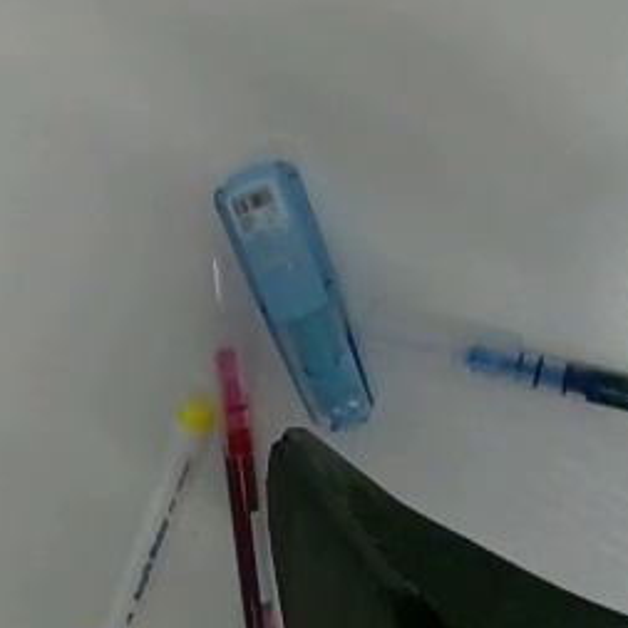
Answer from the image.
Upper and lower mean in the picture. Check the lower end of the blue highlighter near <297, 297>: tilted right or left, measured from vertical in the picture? Right
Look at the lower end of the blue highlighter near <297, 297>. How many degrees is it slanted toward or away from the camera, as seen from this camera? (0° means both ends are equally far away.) Away by 1°
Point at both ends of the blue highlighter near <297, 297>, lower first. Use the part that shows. <344, 429> and <250, 166>
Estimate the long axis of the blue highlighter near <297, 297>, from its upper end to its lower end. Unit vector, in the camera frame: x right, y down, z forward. (0.33, 0.94, 0.05)
